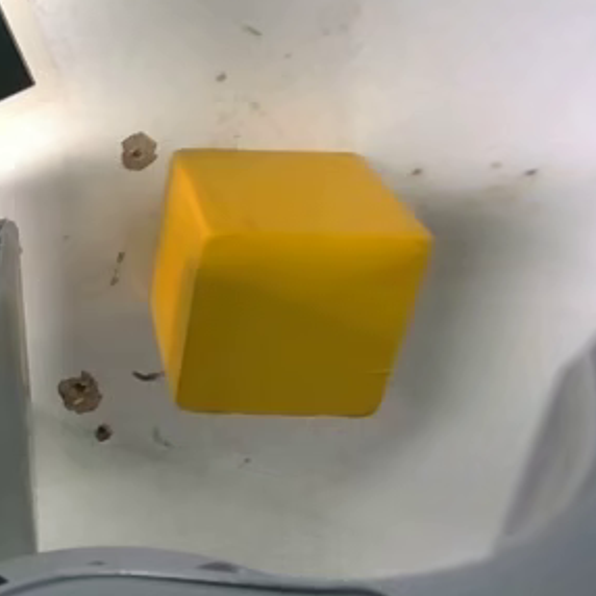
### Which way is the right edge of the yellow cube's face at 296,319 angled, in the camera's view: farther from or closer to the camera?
farther from the camera

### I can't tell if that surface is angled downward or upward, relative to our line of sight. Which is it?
downward

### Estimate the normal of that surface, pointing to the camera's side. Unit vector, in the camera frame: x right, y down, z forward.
(0.24, 0.48, -0.84)

